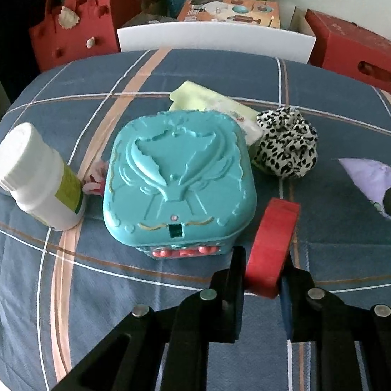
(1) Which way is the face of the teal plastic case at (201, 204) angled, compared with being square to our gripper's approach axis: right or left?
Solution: right
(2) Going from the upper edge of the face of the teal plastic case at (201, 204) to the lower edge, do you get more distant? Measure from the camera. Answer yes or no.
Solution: no
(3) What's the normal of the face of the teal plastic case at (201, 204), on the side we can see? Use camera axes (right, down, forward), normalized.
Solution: x=-0.06, y=-0.38, z=-0.92
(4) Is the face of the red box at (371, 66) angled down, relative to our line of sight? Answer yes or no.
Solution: yes
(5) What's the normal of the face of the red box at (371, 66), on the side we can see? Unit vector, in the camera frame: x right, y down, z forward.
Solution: x=-0.13, y=0.64, z=-0.76
